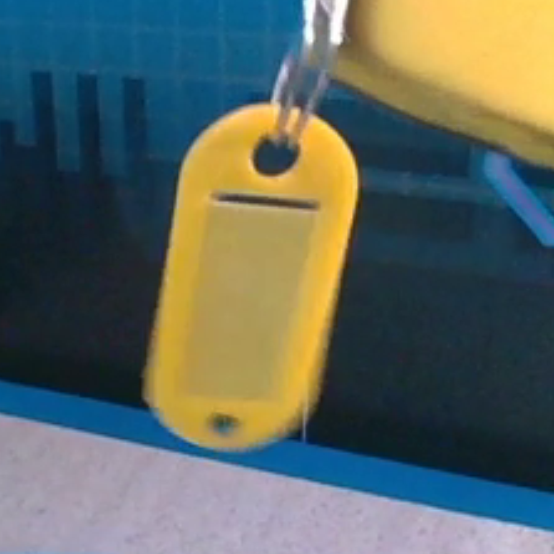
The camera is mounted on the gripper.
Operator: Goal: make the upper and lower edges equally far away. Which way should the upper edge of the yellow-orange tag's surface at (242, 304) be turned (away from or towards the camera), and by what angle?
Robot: turn it 36° away from the camera
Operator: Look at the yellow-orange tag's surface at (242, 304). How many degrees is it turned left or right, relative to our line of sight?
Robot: 11° left
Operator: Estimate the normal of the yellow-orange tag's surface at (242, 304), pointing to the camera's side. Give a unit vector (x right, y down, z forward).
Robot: [-0.13, 0.55, -0.82]
